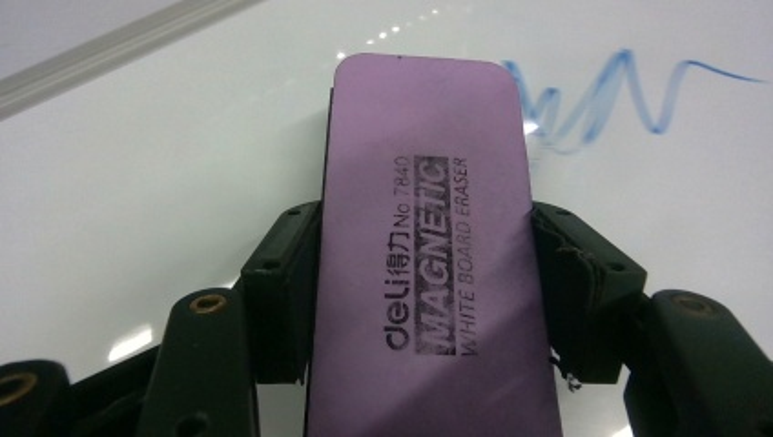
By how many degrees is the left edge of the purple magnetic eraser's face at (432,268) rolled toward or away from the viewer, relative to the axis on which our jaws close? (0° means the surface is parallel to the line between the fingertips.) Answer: 2 degrees toward
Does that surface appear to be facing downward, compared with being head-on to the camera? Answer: nope
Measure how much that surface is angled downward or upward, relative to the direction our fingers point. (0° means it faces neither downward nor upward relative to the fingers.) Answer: 37 degrees up
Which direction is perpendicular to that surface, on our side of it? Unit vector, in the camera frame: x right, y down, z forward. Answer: x=0.04, y=-0.33, z=-0.94
